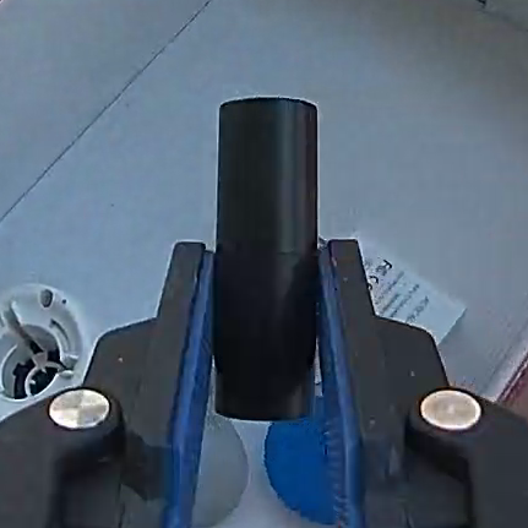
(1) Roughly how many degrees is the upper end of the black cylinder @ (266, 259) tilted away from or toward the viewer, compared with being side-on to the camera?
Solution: away from the viewer by 4 degrees
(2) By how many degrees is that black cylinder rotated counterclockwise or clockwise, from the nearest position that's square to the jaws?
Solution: clockwise by 3 degrees
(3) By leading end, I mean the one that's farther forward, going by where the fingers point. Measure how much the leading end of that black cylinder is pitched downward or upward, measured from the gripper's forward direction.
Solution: upward by 57 degrees
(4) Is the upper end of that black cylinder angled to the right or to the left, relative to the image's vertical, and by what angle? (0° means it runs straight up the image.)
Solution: to the right by 3 degrees
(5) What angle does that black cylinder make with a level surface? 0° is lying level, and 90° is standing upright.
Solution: 15 degrees
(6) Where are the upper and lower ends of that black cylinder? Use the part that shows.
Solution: (274, 96) and (257, 421)
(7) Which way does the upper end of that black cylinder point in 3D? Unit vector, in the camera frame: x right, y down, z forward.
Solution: x=0.05, y=-1.00, z=0.05
